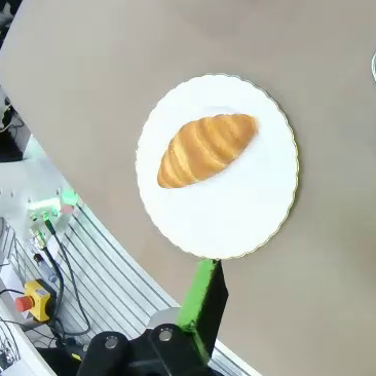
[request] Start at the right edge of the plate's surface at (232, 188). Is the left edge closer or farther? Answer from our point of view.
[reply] Farther.
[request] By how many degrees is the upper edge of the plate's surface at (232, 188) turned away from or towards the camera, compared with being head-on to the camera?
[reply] Towards the camera by 4°.
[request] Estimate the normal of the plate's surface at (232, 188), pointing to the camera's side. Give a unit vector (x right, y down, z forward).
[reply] [-0.53, 0.07, -0.85]
